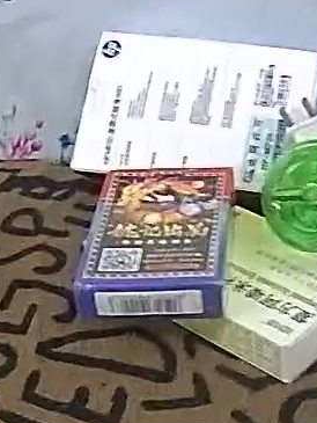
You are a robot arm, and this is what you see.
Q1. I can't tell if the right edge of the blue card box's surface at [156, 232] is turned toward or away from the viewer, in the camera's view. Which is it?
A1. Toward.

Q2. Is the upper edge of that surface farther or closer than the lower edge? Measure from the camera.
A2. Farther.

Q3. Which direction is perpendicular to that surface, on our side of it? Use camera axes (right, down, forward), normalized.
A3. (-0.08, -0.85, -0.53)

